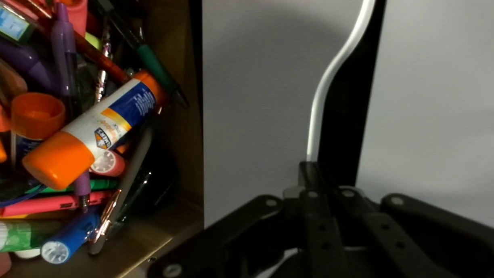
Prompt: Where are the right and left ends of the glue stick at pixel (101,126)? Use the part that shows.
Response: (156,80) and (38,180)

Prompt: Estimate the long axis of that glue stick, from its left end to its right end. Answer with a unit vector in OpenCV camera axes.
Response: x=0.45, y=-0.66, z=0.60

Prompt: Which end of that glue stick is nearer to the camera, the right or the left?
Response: left

